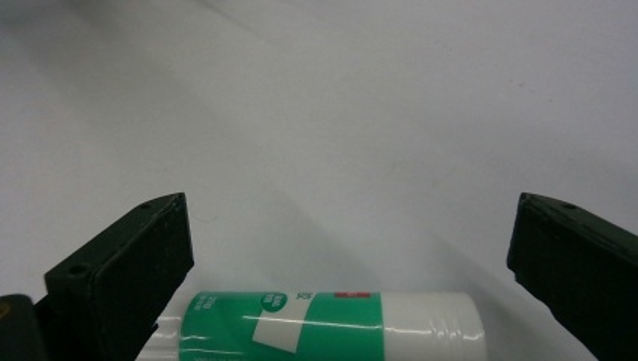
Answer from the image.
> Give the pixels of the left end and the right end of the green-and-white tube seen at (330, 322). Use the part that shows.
(182, 318) and (482, 325)
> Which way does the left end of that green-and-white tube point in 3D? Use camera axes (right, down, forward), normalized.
[-1.00, 0.02, 0.09]
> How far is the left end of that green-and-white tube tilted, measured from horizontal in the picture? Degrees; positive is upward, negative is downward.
1
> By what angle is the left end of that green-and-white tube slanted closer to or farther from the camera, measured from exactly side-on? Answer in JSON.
{"direction": "farther", "degrees": 4}
